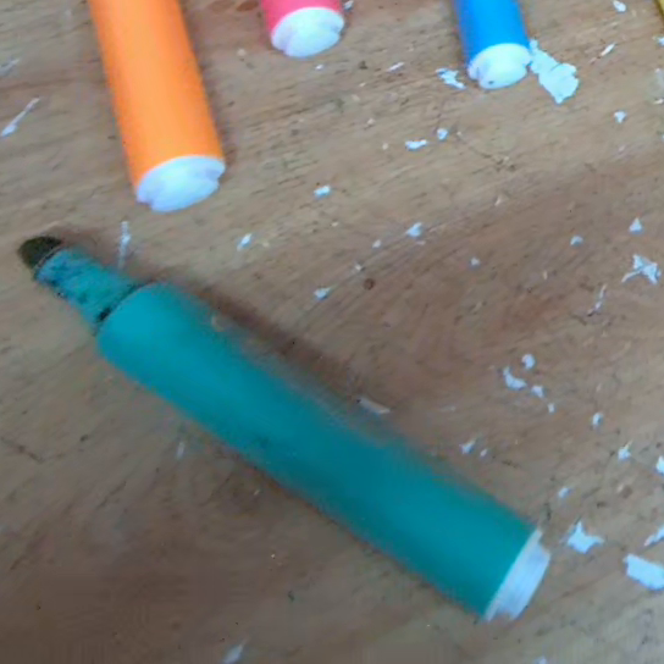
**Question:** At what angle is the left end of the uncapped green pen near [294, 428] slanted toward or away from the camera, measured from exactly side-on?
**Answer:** 16° away.

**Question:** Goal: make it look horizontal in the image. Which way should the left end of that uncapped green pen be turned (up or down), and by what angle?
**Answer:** Turn it 34° down.

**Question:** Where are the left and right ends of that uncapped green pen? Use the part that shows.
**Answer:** [22, 244] and [534, 591]

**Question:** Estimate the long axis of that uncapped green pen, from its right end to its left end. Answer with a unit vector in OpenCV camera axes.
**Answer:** (-0.76, -0.58, 0.29)

